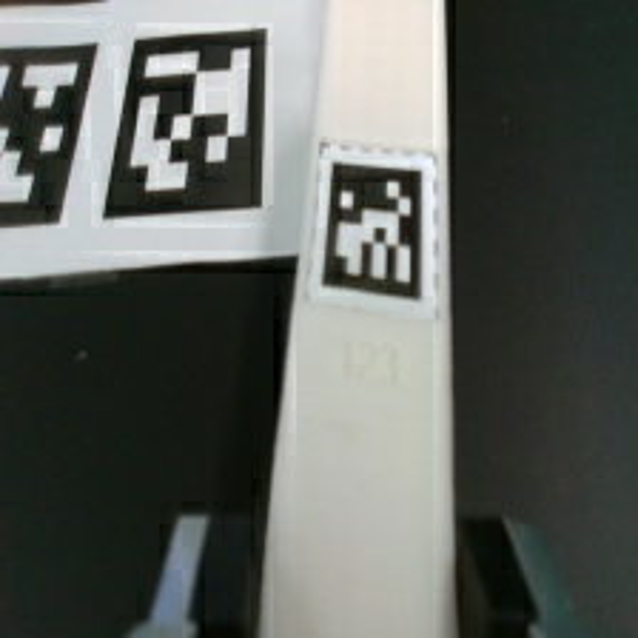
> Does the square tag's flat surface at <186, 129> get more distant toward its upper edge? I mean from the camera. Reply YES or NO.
YES
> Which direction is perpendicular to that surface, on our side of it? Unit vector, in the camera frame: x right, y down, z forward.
x=-0.04, y=-0.56, z=-0.83
